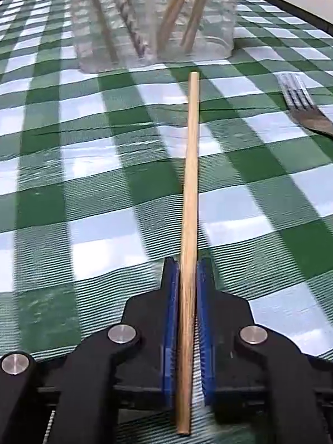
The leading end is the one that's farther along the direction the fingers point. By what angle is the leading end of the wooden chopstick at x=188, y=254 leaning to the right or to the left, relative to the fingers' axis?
2 degrees right

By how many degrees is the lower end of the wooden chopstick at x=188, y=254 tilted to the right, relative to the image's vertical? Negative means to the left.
-2

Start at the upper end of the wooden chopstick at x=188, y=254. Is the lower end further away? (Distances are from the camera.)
no

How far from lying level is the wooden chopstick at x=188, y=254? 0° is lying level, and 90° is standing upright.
1 degree

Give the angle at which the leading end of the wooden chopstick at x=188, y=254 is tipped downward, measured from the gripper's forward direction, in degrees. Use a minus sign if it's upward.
-26

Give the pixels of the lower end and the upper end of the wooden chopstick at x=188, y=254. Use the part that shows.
x=182, y=434 and x=194, y=71

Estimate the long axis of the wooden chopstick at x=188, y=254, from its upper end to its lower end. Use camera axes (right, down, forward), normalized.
x=-0.07, y=0.75, z=-0.66

